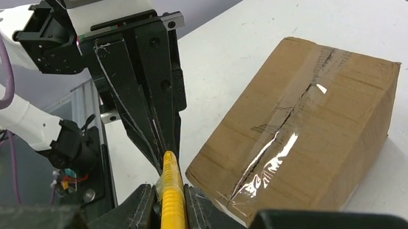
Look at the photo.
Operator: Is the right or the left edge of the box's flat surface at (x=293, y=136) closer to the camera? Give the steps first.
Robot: Normal (right, down, forward): [-0.39, -0.50, -0.78]
Result: the right edge
